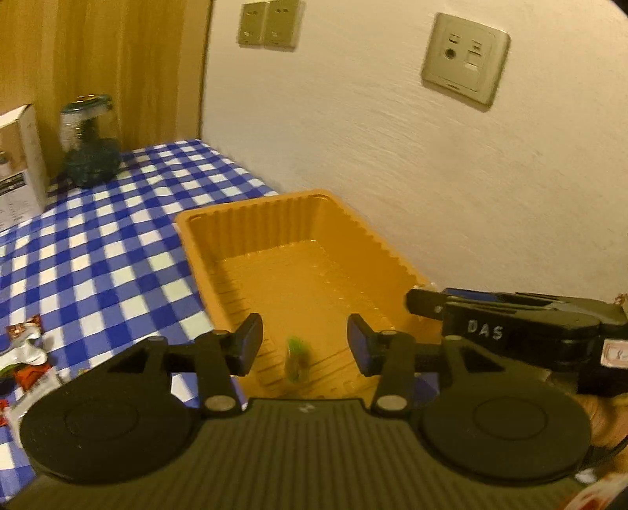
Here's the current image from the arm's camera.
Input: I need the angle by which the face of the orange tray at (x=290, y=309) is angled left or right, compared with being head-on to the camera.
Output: 9° right.
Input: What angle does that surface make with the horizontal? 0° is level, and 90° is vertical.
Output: 0°.
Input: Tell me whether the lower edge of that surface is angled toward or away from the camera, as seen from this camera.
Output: Toward.
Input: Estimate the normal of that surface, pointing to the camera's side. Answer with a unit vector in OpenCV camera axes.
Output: [0.18, -0.75, -0.64]
